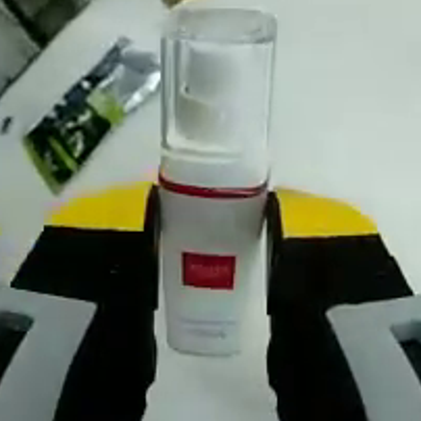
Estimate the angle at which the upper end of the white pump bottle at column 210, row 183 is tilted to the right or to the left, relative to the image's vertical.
Right by 3 degrees.
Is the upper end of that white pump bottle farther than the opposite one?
No.
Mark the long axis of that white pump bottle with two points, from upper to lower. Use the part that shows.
column 218, row 8 and column 201, row 354
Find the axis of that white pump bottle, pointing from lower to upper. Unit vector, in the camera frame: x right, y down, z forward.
x=0.04, y=-0.80, z=-0.60
